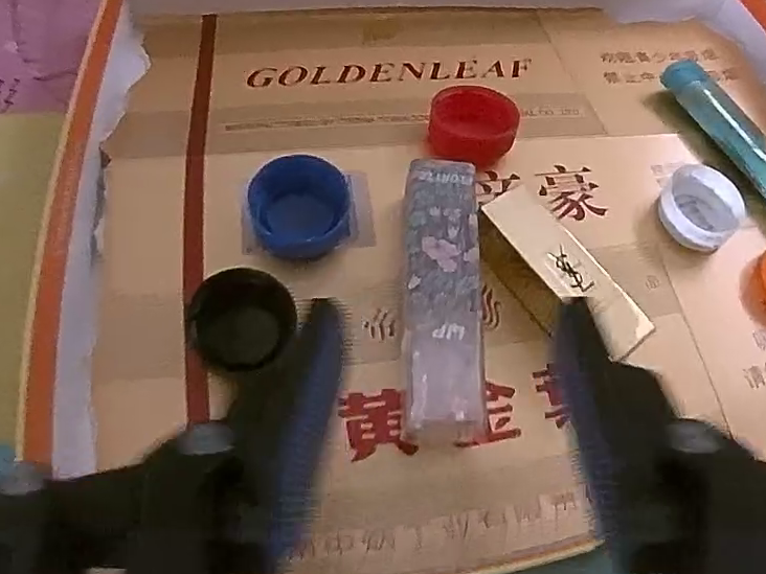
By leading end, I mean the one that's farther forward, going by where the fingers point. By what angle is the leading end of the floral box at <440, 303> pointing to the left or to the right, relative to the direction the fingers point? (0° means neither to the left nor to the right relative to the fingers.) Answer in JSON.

{"direction": "left", "degrees": 2}

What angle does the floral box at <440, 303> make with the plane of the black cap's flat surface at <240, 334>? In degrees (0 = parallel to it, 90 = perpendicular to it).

6 degrees

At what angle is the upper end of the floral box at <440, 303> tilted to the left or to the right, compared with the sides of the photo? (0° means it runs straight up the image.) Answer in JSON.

{"direction": "left", "degrees": 2}

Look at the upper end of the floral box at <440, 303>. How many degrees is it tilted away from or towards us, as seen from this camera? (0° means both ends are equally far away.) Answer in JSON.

{"direction": "away", "degrees": 27}

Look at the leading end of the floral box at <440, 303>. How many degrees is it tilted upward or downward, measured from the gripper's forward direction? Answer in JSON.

{"direction": "up", "degrees": 36}

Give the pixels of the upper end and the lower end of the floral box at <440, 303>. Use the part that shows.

<436, 159> and <444, 446>

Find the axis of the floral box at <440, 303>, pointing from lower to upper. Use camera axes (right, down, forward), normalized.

[0.02, -0.89, 0.45]

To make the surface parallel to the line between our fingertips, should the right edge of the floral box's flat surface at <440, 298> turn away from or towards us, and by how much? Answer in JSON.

{"turn": "towards", "degrees": 9}

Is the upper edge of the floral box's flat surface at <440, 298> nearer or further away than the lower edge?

Further away

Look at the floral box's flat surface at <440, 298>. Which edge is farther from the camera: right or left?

Right

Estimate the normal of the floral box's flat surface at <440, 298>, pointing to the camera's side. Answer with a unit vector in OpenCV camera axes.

[0.08, -0.45, -0.89]

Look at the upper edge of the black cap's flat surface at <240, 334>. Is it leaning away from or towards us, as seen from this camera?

Away

